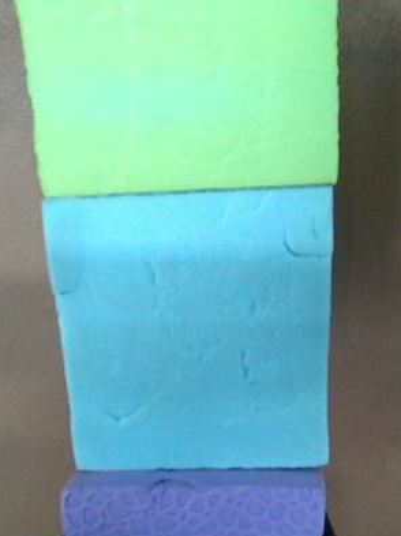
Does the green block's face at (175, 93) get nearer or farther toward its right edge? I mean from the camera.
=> nearer
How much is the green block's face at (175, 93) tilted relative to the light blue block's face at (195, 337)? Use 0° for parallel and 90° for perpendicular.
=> 1 degree
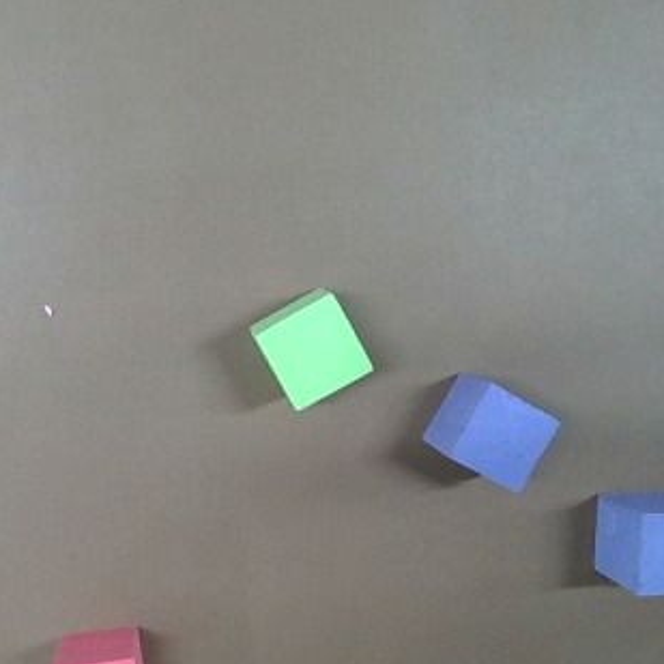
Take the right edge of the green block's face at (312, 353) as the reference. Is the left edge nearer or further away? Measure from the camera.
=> nearer
